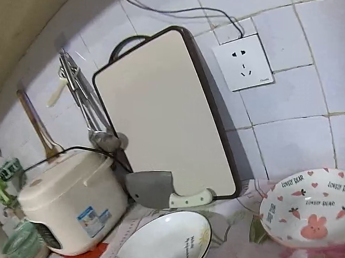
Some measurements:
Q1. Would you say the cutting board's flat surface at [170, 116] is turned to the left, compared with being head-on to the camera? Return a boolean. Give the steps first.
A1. Normal (right, down, forward): [-0.54, 0.30, -0.79]
Result: true

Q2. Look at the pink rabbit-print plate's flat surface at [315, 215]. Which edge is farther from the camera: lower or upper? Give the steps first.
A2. Normal (right, down, forward): [-0.42, -0.87, -0.24]
Result: the upper edge

